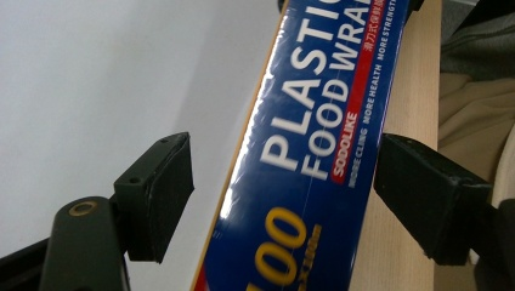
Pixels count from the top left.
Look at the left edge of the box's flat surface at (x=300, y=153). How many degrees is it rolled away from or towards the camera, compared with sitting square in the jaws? 1 degree away from the camera.
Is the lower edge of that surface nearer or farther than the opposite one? Nearer.
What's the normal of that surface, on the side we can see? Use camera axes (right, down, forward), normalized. x=-0.01, y=-0.20, z=-0.98
